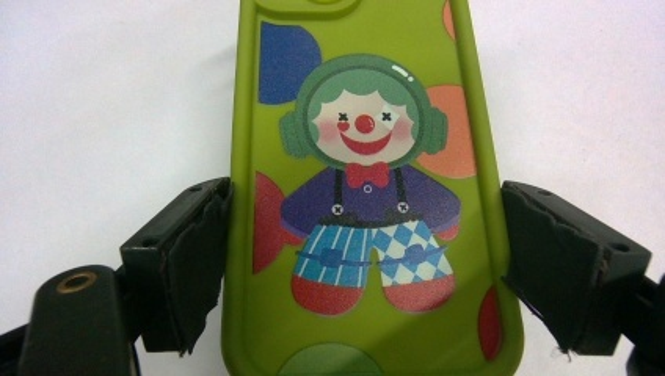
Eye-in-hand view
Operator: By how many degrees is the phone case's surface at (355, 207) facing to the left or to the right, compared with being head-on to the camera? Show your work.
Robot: Normal (right, down, forward): (0.04, -0.27, -0.96)
Result: Right by 6 degrees.
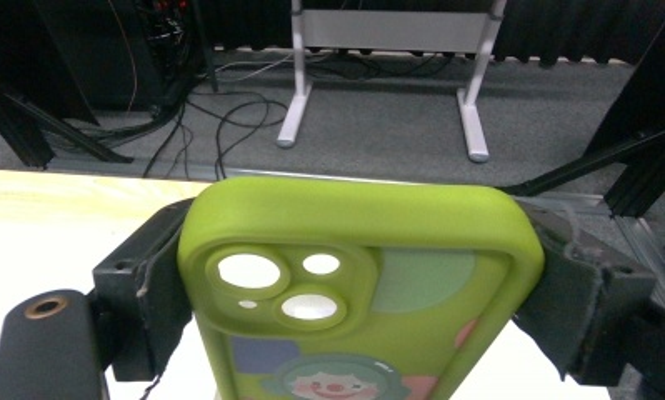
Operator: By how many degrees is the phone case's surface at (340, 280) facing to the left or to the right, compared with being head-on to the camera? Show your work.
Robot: Normal (right, down, forward): (0.05, 0.61, -0.79)
Result: Right by 6 degrees.
